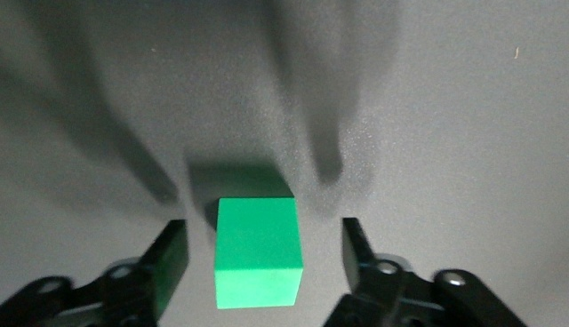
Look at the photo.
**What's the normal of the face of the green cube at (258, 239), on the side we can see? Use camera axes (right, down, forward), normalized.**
[0.10, -0.61, -0.78]

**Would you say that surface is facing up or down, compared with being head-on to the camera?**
up

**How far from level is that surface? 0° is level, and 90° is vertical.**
85 degrees

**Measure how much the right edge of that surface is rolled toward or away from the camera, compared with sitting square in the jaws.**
7 degrees away

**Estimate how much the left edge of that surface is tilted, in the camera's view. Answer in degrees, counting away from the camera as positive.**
-2

